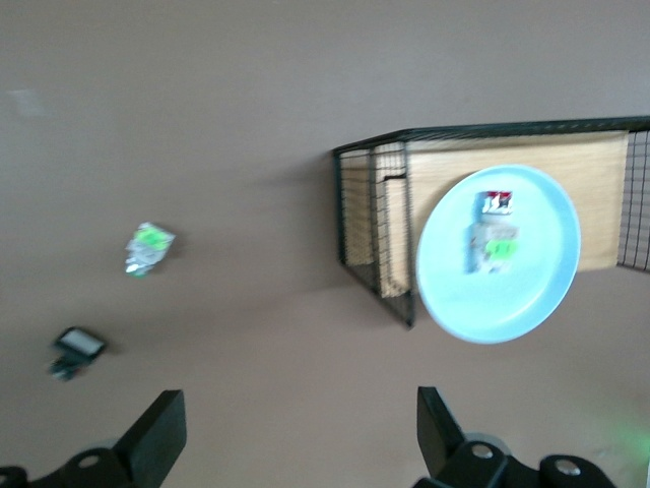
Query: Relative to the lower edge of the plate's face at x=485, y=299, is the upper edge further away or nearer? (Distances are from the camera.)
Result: Nearer.
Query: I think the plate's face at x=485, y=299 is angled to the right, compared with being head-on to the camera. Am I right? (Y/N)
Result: Y
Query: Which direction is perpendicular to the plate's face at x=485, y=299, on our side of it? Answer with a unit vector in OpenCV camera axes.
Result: (0.24, 0.22, -0.95)
